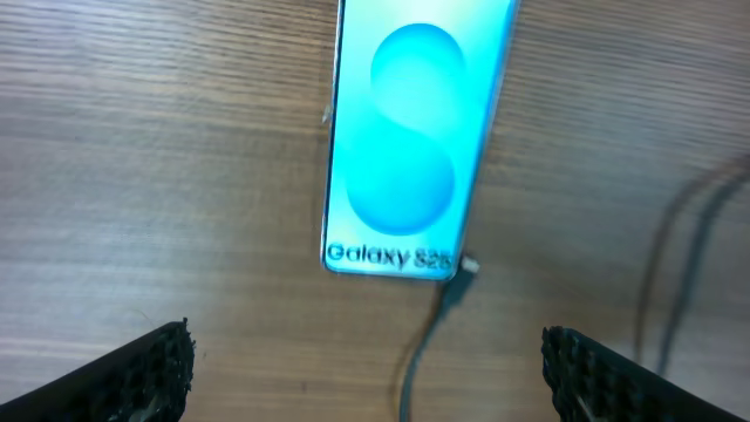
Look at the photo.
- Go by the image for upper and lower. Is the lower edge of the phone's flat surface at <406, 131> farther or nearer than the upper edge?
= farther
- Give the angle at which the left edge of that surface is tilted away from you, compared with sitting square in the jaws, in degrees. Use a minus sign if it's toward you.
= -2
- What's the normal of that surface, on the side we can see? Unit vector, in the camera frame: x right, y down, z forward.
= x=0.04, y=0.38, z=-0.93
